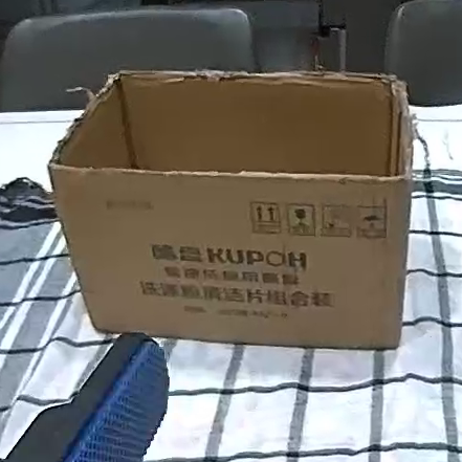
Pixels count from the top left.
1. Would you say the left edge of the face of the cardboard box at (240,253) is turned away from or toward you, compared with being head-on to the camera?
away from me
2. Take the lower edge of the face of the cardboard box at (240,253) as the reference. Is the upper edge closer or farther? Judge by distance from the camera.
closer
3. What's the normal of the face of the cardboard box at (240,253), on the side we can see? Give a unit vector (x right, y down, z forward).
(-0.19, 0.62, -0.76)
